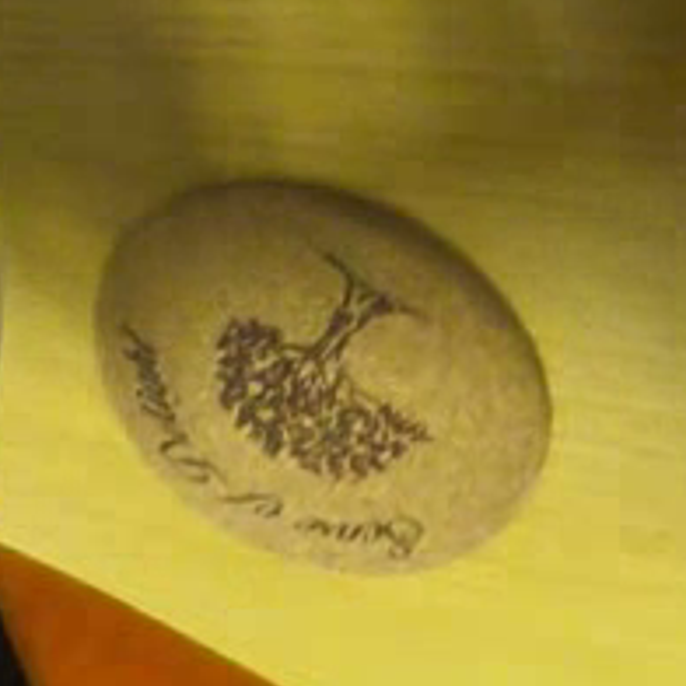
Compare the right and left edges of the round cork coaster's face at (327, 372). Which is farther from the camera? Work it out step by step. Normal (right, down, forward): [-0.41, 0.56, -0.72]
Result: Left
